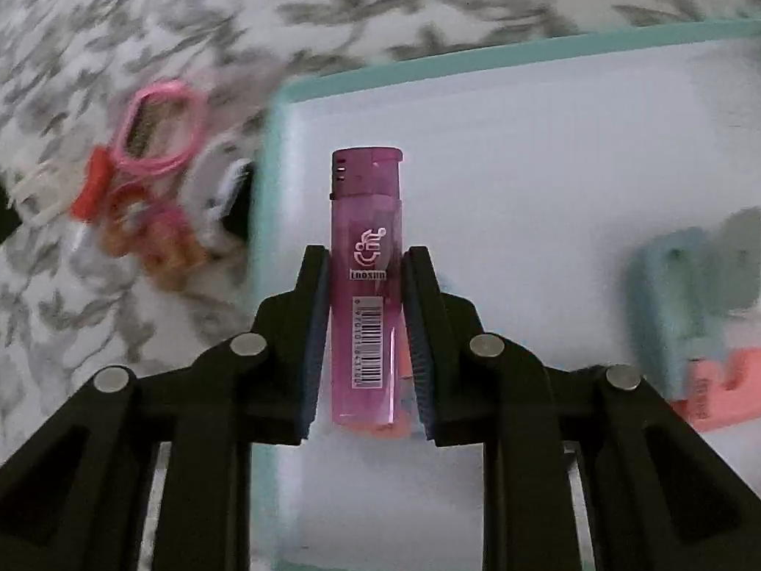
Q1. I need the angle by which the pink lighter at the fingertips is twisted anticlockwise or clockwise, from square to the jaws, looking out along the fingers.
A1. 0 deg

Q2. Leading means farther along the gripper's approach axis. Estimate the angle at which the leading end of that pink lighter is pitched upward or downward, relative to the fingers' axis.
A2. up by 67 deg

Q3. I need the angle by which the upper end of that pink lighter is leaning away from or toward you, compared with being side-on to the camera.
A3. toward by 11 deg

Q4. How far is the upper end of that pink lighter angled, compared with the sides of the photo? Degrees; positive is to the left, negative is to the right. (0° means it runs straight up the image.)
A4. -1

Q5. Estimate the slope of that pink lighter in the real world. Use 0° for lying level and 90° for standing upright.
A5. 18 deg

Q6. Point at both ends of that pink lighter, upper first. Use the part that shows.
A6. (369,147) and (366,429)

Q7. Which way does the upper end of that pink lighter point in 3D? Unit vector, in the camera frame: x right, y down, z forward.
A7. (0.01, -0.99, -0.17)

